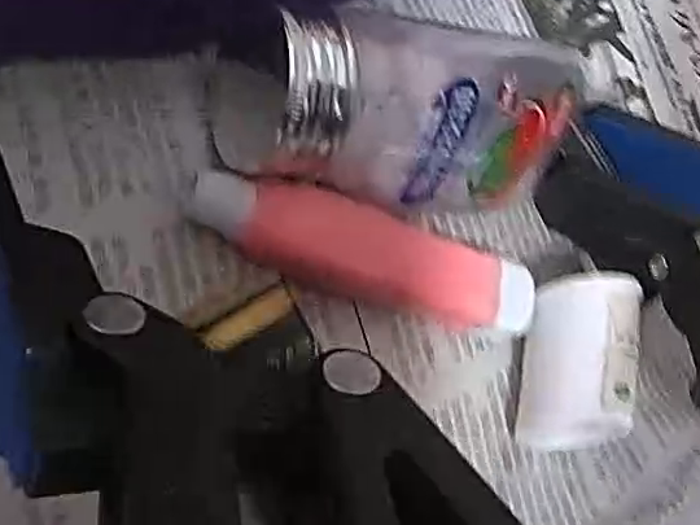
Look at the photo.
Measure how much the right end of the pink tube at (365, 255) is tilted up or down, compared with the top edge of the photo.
down by 20°

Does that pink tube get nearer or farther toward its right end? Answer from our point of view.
farther

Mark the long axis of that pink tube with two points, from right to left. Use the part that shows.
(533, 313) and (194, 192)

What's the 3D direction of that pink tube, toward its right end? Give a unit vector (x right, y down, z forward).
x=0.81, y=0.30, z=0.51

